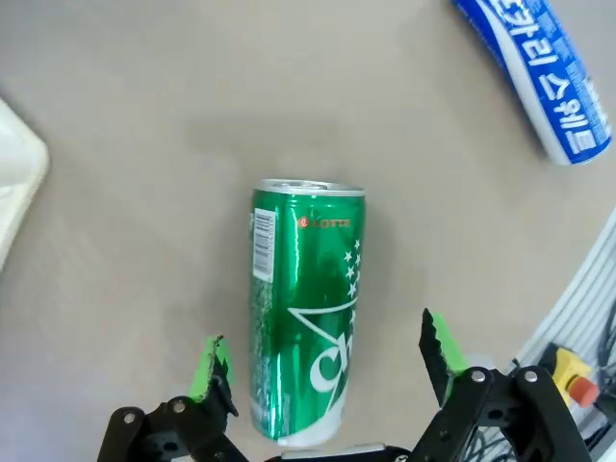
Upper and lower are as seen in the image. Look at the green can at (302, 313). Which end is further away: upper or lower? lower
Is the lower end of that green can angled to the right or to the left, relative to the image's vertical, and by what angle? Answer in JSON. {"direction": "none", "degrees": 0}
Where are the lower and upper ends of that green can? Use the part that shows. (303, 448) and (301, 179)
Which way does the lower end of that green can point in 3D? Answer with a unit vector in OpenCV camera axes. [0.00, 0.99, 0.17]
